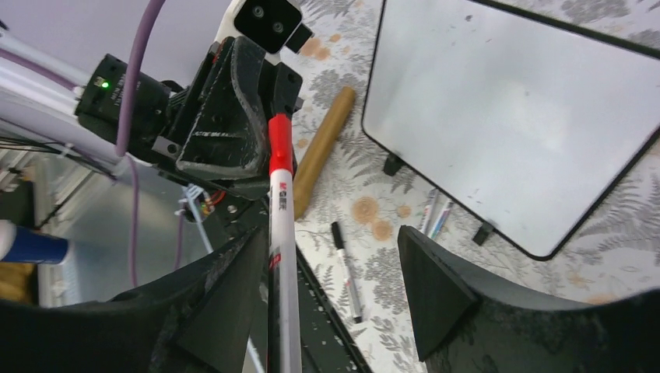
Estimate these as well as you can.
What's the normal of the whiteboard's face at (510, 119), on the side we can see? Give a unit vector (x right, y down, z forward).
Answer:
x=-0.79, y=0.34, z=-0.51
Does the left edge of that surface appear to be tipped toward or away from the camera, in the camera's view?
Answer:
away from the camera
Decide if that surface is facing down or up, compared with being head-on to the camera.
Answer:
down
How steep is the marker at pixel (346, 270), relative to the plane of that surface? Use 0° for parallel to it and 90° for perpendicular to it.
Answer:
20 degrees
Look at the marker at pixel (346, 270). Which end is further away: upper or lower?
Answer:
the upper end
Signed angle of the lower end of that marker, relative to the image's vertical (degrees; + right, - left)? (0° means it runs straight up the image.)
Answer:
14
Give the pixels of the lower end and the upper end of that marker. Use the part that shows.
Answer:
(359, 322) and (333, 222)
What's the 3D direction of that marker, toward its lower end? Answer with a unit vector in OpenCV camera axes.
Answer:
x=0.23, y=0.86, z=-0.45
